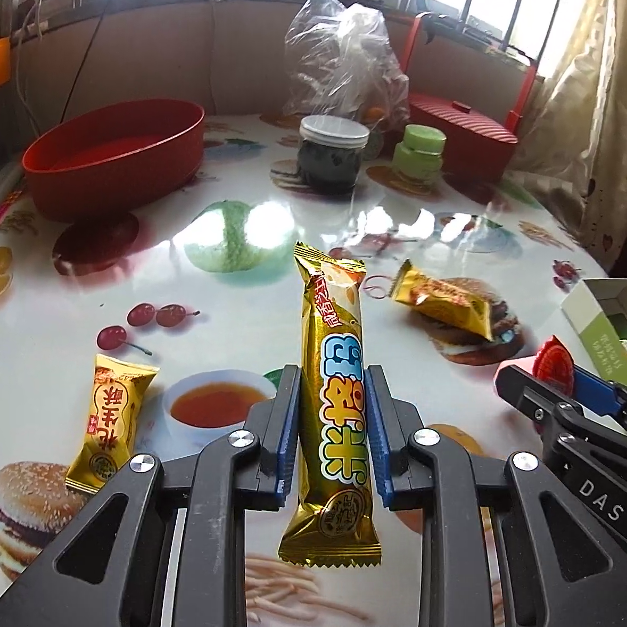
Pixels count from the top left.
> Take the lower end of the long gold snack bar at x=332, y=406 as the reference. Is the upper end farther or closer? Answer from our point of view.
farther
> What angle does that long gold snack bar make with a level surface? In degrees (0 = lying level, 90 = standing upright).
5 degrees
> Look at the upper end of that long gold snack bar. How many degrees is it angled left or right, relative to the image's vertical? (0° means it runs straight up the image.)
2 degrees left
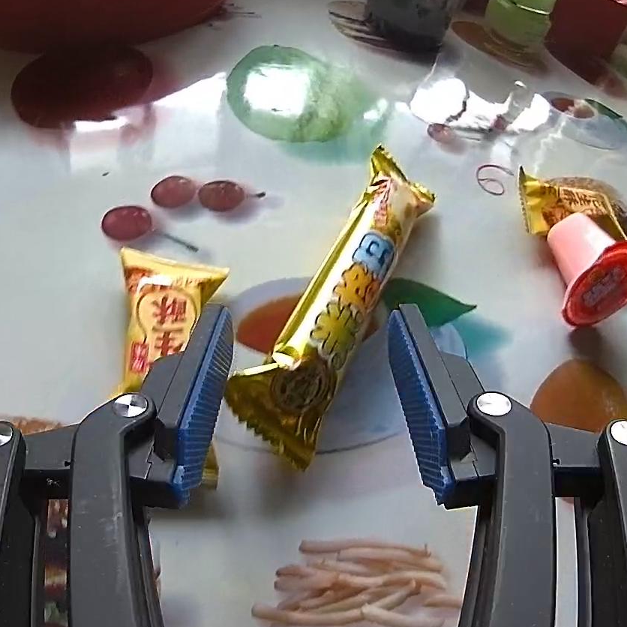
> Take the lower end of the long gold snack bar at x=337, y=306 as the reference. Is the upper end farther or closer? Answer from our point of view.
farther
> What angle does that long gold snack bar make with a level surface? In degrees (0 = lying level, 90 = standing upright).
1 degree
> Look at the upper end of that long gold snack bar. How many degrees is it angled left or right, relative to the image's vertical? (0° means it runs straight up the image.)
28 degrees right
